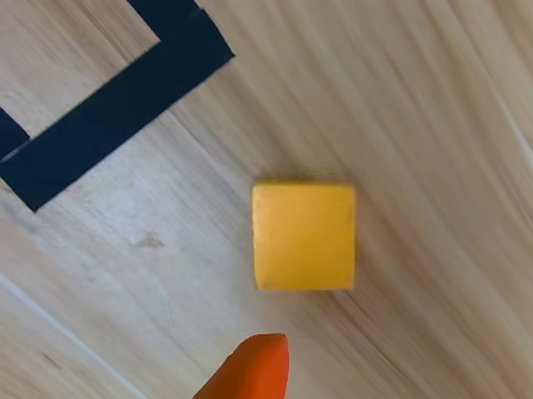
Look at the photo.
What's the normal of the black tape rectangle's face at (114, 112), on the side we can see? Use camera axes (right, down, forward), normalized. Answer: (0.00, 0.07, -1.00)
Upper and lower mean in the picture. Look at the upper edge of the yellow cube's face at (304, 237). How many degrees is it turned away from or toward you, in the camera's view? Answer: toward me by 8°
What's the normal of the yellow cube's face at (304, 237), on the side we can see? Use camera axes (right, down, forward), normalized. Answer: (-0.03, 0.07, -1.00)
